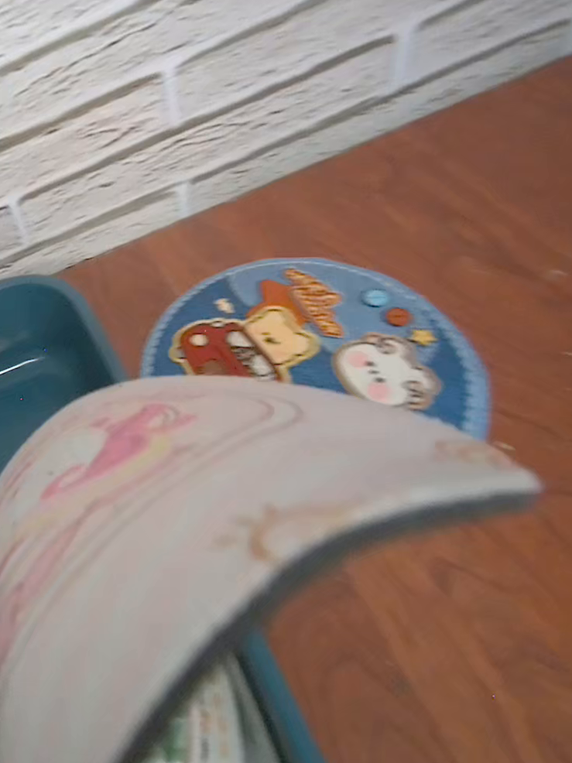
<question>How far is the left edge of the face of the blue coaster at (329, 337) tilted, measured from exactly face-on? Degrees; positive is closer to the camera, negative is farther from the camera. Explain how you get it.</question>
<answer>Normal (right, down, forward): (0.06, -0.54, -0.84)
Result: 7</answer>
